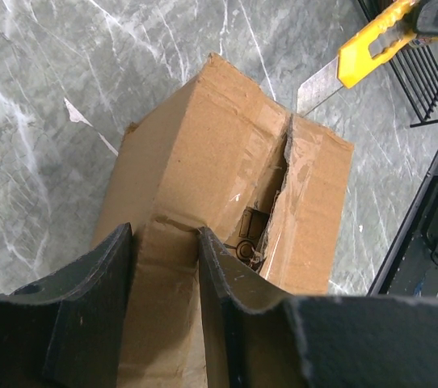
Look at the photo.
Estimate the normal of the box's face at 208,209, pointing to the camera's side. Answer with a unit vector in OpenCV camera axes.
(0.52, -0.02, -0.85)
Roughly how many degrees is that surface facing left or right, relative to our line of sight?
30° right.
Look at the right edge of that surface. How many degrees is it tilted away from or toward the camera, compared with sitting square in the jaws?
25° away.
